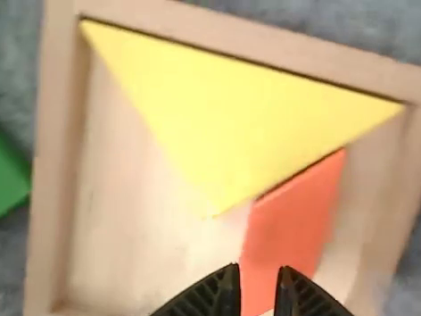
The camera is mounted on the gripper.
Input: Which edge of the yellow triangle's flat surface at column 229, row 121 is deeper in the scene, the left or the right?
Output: The left edge
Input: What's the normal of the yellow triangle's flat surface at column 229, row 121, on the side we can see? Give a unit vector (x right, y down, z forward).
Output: x=-0.21, y=0.13, z=-0.97
